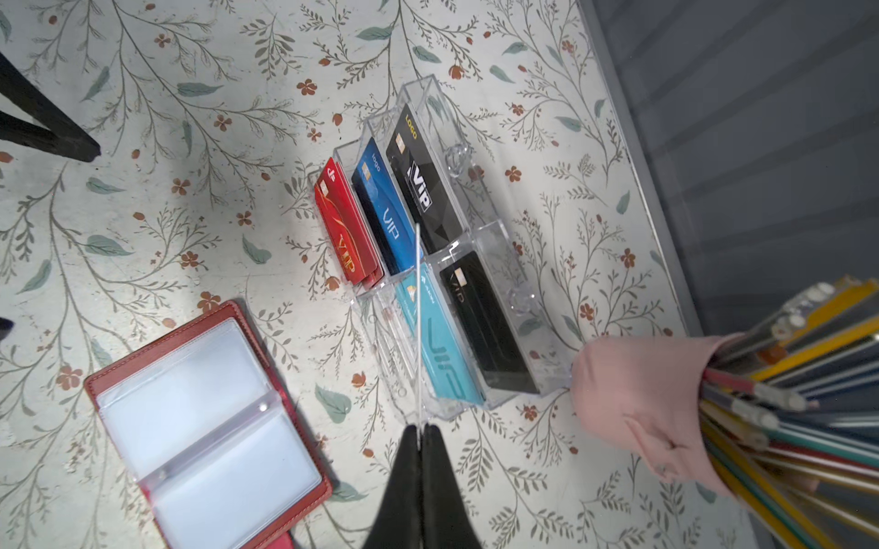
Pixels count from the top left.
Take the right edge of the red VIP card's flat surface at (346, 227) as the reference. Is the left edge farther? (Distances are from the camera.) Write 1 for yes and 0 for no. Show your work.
Normal (right, down, forward): x=-0.68, y=0.27, z=-0.69
Result: 1
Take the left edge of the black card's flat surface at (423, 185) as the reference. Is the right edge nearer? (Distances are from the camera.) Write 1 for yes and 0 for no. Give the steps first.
Normal (right, down, forward): x=-0.78, y=0.33, z=-0.53
Result: 1
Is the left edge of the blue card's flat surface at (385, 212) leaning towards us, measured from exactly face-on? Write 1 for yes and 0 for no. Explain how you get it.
Normal (right, down, forward): x=-0.75, y=0.29, z=-0.60
Result: 0
